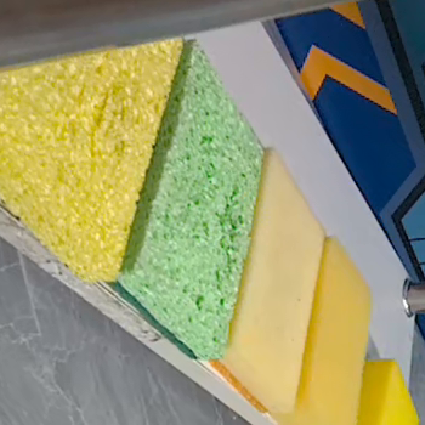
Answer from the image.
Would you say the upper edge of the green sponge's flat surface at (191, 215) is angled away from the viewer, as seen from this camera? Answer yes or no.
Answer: Yes.
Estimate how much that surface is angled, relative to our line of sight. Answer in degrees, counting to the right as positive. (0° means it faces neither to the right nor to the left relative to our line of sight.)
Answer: 58
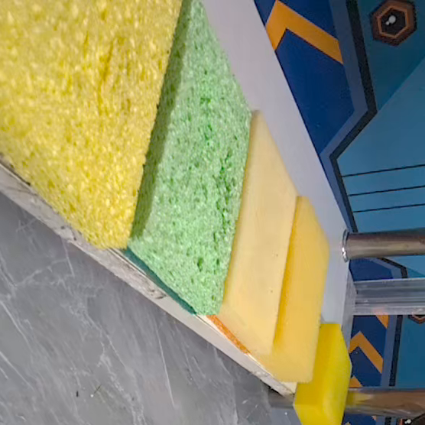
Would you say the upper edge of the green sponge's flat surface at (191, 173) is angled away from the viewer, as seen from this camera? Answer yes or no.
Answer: Yes.
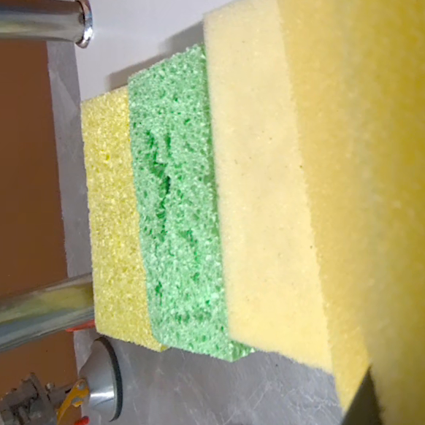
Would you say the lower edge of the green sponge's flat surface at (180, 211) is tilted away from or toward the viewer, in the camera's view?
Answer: Away.
